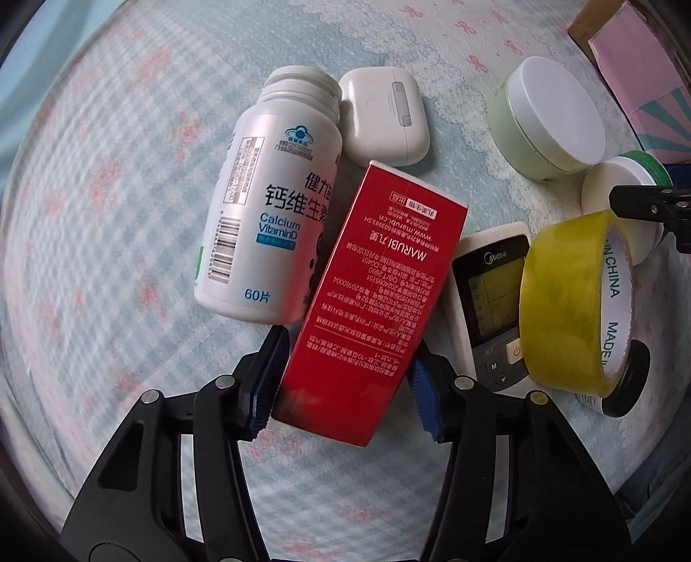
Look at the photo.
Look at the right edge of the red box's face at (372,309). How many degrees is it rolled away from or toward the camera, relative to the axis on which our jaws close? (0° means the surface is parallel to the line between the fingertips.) 1° away.
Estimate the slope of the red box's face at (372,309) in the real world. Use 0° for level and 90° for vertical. 4°.
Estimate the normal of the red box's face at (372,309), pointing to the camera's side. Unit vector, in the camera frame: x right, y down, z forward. x=0.03, y=0.05, z=-1.00
